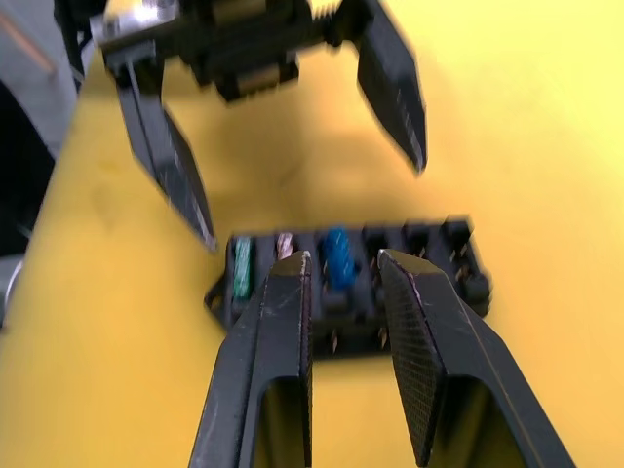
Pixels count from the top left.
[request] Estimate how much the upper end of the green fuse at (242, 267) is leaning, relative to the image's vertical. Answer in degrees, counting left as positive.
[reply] -1
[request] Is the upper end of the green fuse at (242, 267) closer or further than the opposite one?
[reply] Further.
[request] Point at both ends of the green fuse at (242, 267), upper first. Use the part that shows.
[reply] (243, 237) and (242, 298)
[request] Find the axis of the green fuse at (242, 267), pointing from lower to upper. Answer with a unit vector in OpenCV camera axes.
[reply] (-0.07, -0.88, 0.48)
